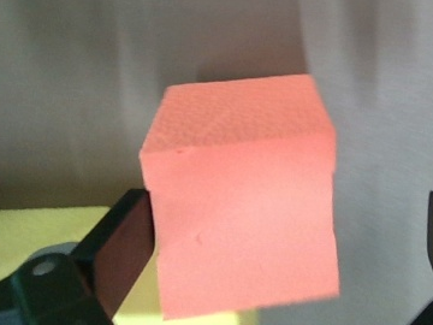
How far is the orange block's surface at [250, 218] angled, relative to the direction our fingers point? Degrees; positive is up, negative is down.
-3
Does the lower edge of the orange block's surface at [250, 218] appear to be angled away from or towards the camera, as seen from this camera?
away from the camera
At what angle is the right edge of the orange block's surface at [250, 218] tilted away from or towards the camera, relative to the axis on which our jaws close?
away from the camera by 9 degrees
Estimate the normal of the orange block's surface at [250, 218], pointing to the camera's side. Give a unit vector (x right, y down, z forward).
(-0.05, 0.38, -0.93)
